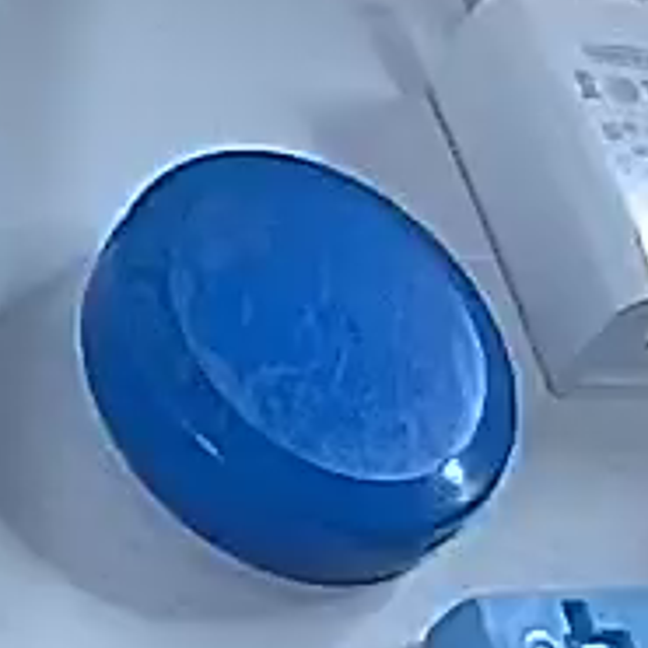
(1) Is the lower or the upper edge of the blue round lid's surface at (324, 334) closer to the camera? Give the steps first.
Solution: Normal (right, down, forward): x=0.46, y=-0.57, z=-0.68
Result: Lower
